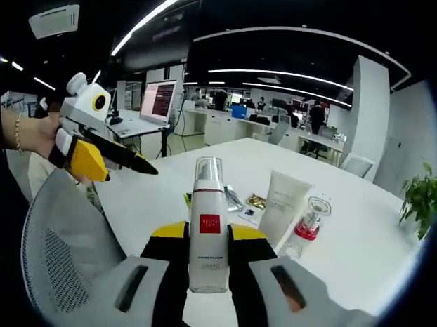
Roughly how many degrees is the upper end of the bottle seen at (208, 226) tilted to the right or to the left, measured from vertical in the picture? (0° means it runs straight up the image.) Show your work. Ends: upper (208, 157); lower (208, 293)
Result: 0 degrees
